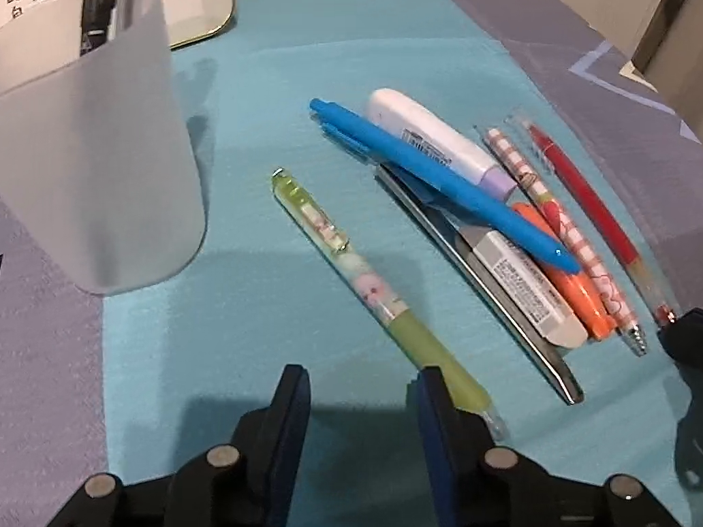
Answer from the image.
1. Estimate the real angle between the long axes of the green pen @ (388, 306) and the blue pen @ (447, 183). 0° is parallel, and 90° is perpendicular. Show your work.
Ends: upper (271, 175); lower (506, 435)
Axis, lower to upper (right, down, forward): [-0.63, -0.70, 0.35]
Other ends: right (578, 272); left (309, 105)
Other axis, left to right: [0.74, 0.56, -0.37]
Result: 10°.
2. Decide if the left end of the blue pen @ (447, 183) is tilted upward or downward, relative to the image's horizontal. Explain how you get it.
Ends: left (309, 105); right (578, 272)
Result: Up.
